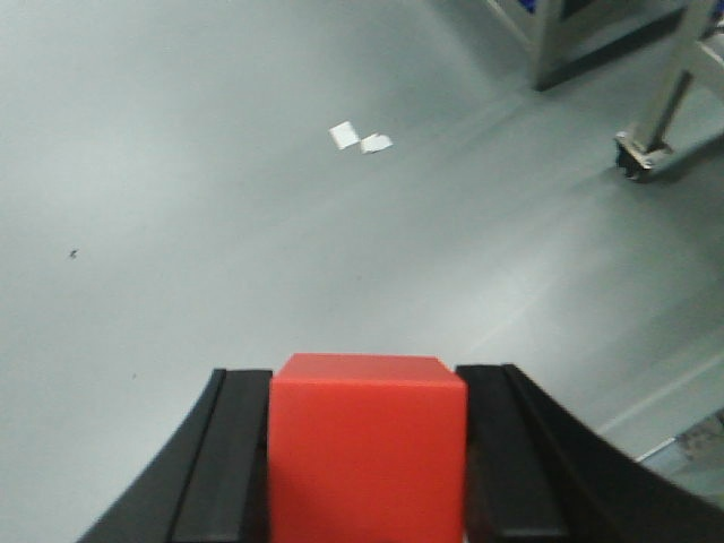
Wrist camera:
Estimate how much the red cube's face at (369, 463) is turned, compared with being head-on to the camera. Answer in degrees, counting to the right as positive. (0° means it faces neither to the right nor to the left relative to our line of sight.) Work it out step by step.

Normal (right, down, forward): (0.10, 0.04, -0.99)
Result: 7

